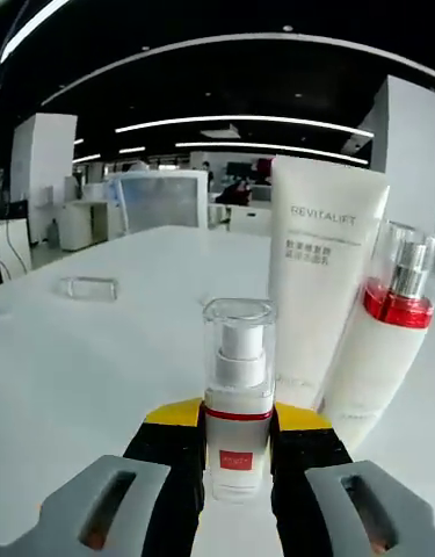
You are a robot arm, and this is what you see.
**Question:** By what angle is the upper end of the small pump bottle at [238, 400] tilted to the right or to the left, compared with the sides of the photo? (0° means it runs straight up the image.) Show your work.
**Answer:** Ends: upper [243, 298]; lower [233, 499]
Result: 3 deg to the right

